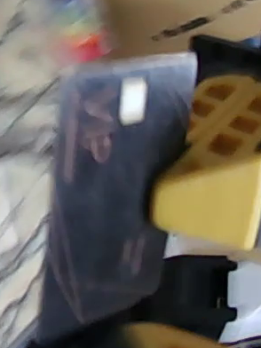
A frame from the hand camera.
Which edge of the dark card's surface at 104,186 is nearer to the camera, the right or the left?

the left edge

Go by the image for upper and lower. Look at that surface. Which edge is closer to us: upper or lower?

the upper edge

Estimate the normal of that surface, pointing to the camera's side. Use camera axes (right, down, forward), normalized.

(0.67, 0.38, -0.64)

